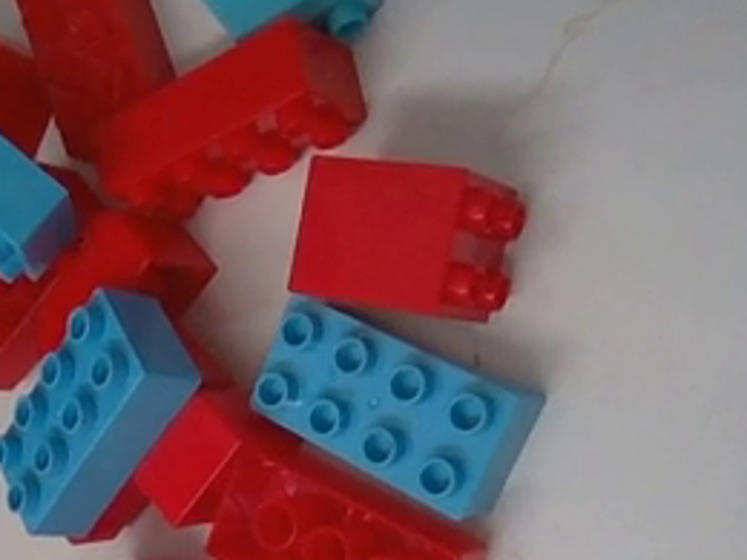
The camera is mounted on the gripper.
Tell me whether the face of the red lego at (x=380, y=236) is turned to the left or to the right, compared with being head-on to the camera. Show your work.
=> Normal (right, down, forward): [-0.42, -0.09, -0.90]
Result: To the left
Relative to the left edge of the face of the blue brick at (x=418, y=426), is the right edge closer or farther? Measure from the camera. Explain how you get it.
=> Normal (right, down, forward): [-0.45, -0.11, -0.89]
Result: Closer
